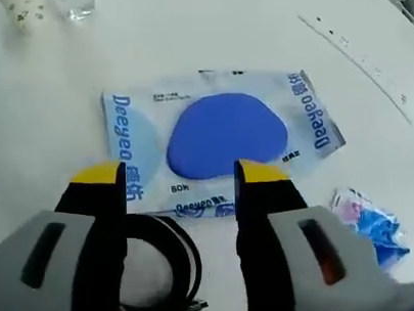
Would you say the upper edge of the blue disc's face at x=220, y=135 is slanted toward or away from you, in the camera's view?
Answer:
away from me
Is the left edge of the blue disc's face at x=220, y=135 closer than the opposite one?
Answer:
yep
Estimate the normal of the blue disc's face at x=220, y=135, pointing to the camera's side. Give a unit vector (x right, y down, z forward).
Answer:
(0.17, -0.20, -0.97)
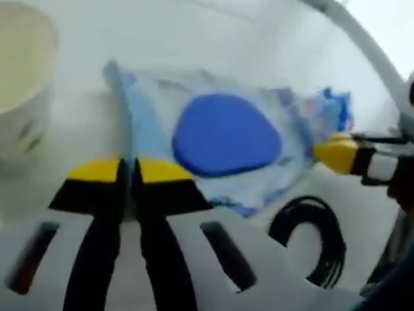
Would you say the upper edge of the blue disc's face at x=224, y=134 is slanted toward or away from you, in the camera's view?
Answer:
away from me
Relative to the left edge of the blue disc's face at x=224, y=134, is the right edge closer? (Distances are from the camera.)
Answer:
nope
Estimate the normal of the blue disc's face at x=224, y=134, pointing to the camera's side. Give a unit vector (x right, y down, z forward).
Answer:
(0.51, -0.36, -0.78)
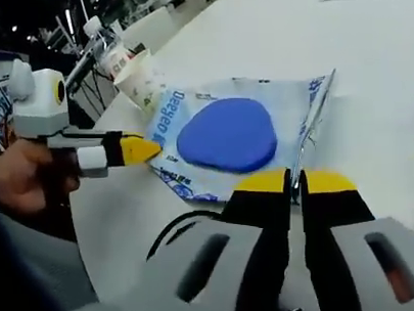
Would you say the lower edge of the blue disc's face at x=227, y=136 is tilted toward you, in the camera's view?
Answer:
yep
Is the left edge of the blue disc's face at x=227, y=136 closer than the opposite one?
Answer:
nope
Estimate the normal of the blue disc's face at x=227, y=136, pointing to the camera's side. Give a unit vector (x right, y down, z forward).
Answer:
(-0.62, -0.42, -0.66)
